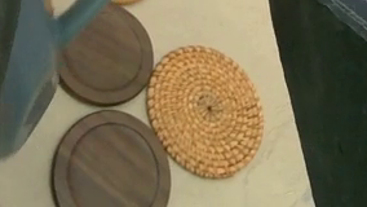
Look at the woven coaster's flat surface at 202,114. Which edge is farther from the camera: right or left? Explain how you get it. Normal (right, down, forward): [0.42, -0.30, -0.86]
Result: right
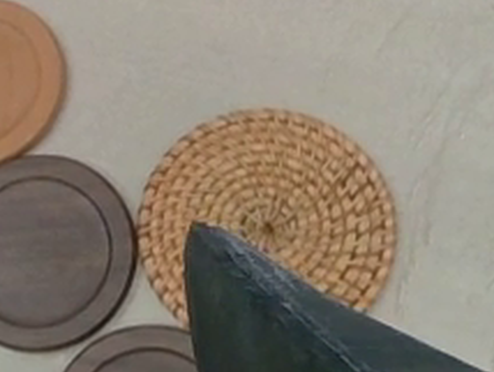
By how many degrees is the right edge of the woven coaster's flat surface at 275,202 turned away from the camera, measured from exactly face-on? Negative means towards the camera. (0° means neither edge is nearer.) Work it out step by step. Normal (right, down, forward): [0.00, -0.26, -0.97]
Result: 2
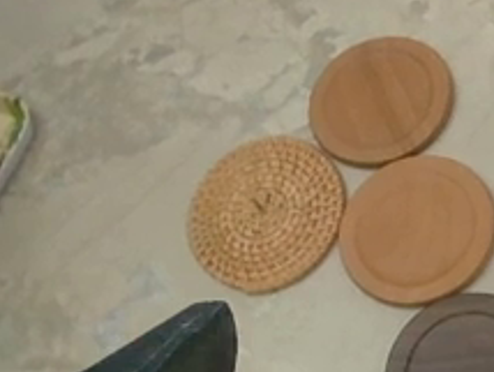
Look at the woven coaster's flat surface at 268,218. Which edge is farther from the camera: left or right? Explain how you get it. Normal (right, down, forward): [-0.42, -0.43, -0.80]
Result: left
